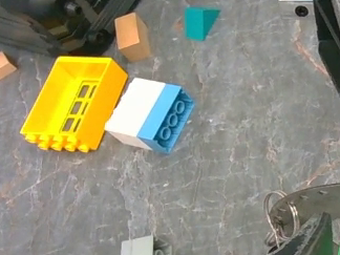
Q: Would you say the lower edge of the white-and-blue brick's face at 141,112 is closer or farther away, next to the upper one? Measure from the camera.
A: Closer.
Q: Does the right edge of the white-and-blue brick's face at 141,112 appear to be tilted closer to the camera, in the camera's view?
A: Yes.
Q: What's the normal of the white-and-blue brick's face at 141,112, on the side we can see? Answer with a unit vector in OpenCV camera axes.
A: [-0.48, -0.47, -0.74]
